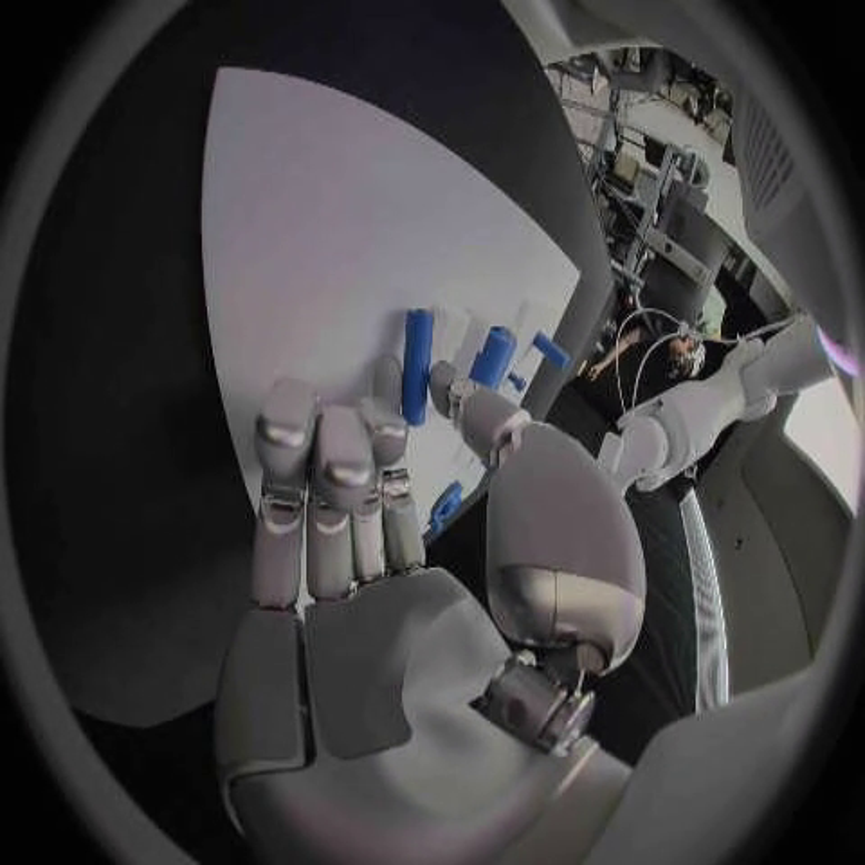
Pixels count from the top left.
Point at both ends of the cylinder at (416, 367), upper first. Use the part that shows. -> (420, 308) and (412, 426)
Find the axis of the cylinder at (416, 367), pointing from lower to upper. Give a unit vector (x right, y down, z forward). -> x=0.10, y=-0.81, z=-0.58
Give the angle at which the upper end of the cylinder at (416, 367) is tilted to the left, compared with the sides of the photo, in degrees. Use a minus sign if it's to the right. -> -4
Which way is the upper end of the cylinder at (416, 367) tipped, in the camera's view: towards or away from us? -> towards us
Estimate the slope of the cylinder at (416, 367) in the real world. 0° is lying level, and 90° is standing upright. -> 12 degrees
